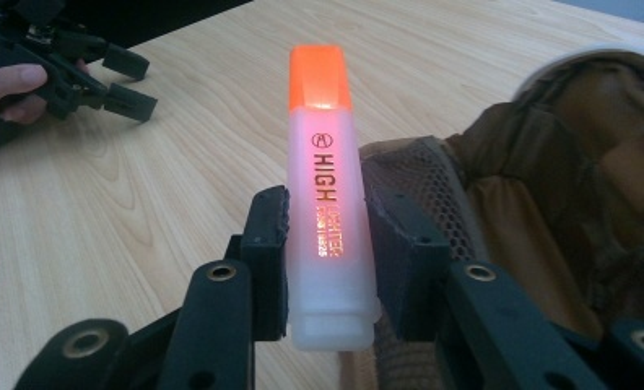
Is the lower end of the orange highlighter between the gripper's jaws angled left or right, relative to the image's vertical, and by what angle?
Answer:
4 deg right
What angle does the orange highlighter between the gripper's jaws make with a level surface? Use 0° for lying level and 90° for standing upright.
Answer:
12 deg
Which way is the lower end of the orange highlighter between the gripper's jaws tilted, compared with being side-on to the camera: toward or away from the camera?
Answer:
toward
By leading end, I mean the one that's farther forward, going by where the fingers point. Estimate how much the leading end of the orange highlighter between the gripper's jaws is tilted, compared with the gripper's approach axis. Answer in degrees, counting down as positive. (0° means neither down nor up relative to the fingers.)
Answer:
-43
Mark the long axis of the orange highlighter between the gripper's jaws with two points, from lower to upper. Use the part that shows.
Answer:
column 334, row 350 and column 315, row 44
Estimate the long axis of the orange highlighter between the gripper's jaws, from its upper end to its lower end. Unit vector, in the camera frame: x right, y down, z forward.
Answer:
(0.05, 0.87, -0.49)
